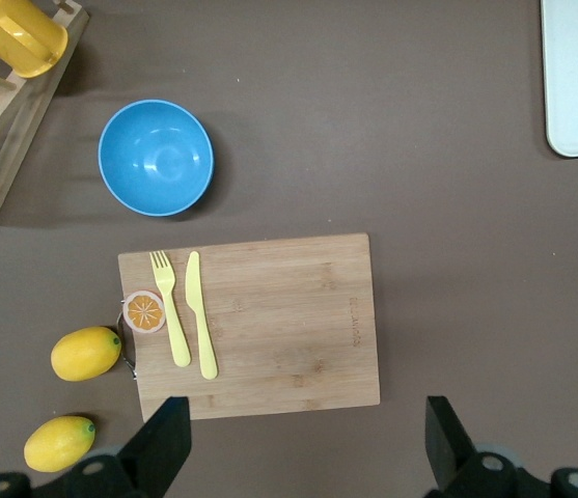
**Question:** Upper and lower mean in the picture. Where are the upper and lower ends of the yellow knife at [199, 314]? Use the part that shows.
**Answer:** [188, 252] and [211, 378]

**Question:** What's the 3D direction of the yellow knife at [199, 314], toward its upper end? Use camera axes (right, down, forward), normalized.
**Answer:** [-0.15, -0.98, -0.09]

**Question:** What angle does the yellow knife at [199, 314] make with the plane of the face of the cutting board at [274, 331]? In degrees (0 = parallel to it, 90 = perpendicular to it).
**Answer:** 0 degrees

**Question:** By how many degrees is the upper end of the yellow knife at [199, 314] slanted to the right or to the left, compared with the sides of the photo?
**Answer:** 10 degrees to the left

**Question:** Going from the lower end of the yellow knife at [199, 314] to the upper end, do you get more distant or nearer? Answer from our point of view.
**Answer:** nearer

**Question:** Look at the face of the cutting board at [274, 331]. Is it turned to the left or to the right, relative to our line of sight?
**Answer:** to the left

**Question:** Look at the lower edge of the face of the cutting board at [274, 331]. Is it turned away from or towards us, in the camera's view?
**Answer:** away from us

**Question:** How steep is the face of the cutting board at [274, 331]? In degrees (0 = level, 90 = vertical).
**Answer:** 0 degrees

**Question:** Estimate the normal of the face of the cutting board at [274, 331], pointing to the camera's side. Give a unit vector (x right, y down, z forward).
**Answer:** [-0.10, 0.11, -0.99]

